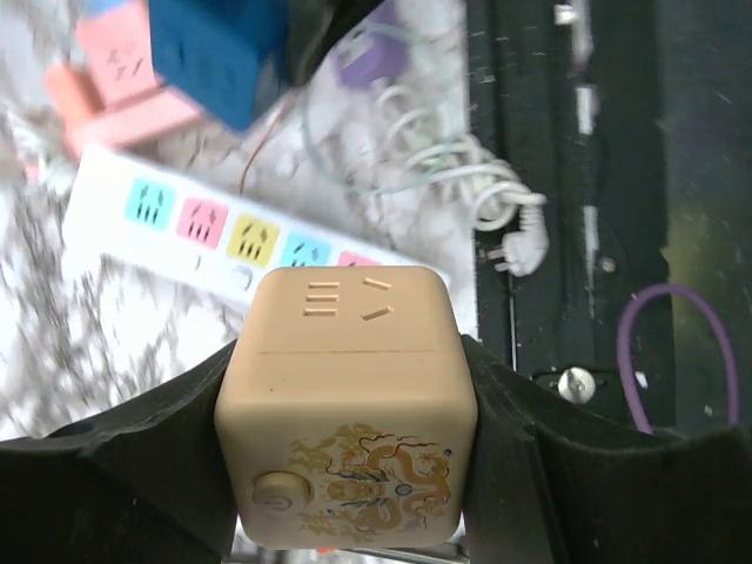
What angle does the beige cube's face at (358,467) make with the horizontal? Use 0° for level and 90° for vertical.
28 degrees.
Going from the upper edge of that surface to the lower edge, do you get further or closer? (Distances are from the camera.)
Further.
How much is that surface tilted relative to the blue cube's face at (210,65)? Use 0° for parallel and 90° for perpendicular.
37 degrees.
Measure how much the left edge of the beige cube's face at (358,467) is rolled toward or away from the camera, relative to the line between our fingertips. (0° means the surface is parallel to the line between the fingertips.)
2 degrees toward.
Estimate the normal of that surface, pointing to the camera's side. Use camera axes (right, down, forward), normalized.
x=0.02, y=0.48, z=-0.88
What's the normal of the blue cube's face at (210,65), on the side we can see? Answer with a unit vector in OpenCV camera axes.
x=-0.42, y=0.74, z=-0.52
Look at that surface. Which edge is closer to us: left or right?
Right.
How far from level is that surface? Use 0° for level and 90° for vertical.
54 degrees.
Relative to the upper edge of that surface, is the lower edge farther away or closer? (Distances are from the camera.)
Farther away.
